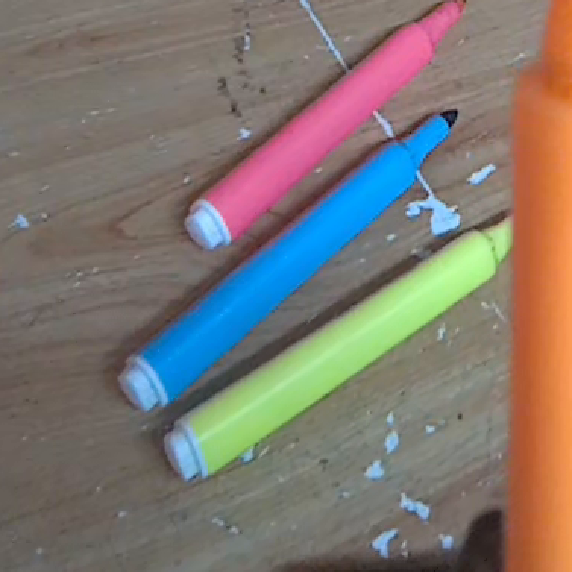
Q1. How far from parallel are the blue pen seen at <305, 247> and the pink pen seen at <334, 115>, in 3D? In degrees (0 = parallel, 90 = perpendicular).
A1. 3°.

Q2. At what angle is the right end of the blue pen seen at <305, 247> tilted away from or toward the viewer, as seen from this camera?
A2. 23° away.

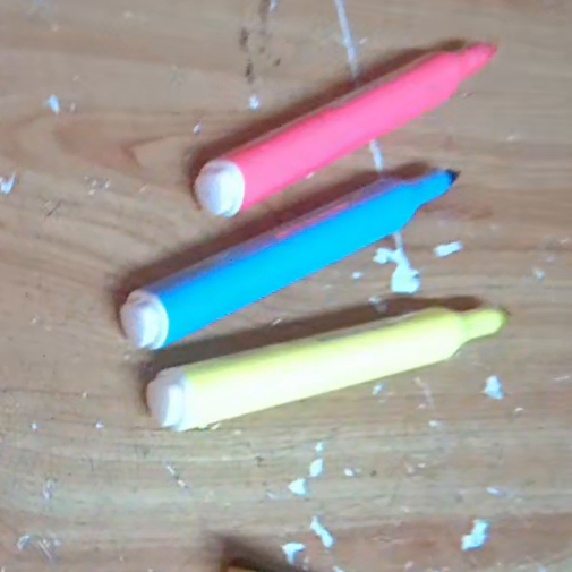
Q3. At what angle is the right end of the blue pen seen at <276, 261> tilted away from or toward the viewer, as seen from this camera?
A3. 45° away.

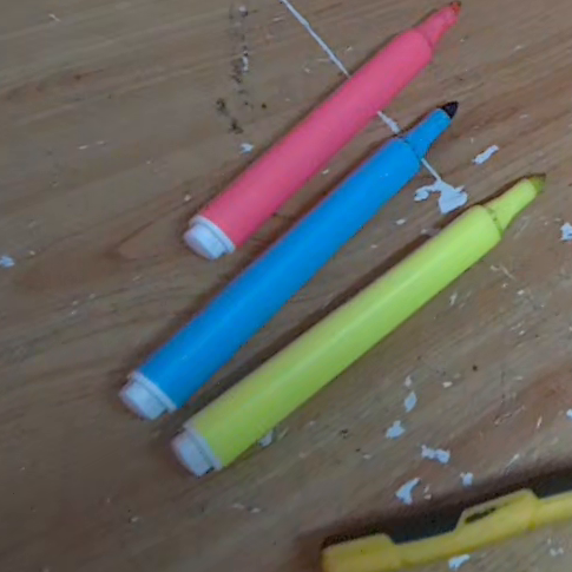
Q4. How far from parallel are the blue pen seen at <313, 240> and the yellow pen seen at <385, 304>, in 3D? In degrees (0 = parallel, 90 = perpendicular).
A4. 12°.

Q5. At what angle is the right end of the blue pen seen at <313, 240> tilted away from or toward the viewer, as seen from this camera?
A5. 18° away.

